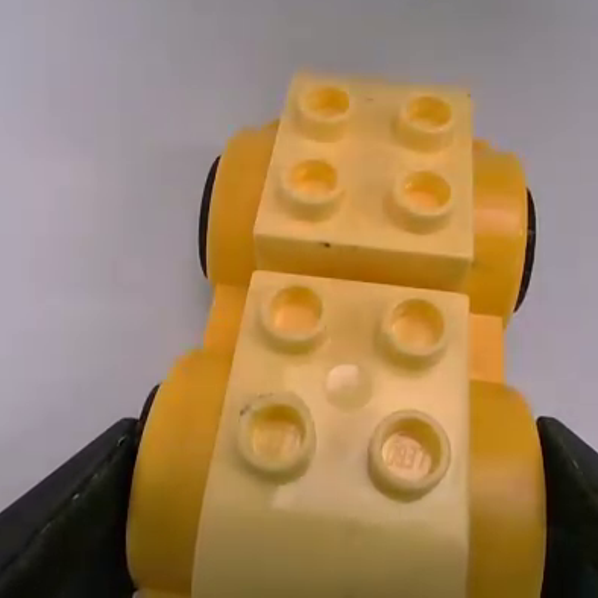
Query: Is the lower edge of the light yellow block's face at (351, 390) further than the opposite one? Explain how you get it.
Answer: Normal (right, down, forward): x=-0.01, y=-0.42, z=-0.91
Result: No.
